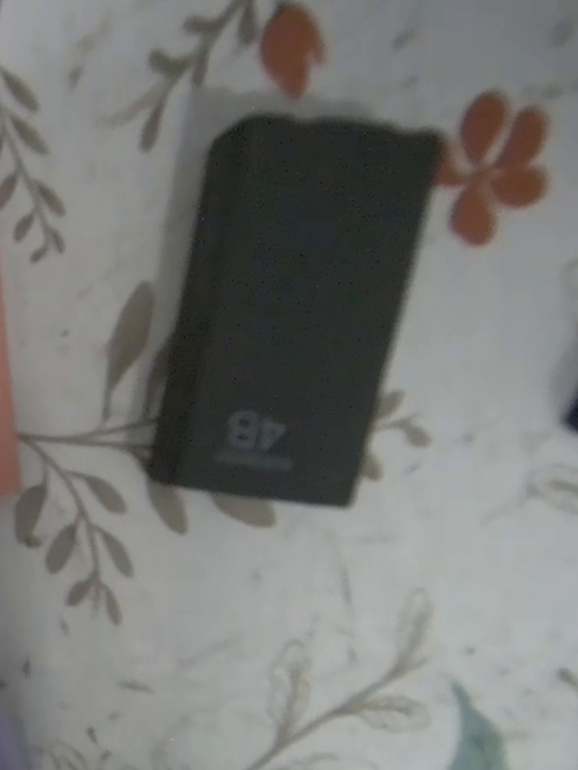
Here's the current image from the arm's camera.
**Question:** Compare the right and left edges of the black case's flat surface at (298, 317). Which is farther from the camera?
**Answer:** the right edge

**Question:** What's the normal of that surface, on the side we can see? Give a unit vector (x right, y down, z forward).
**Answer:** x=0.48, y=-0.03, z=-0.88

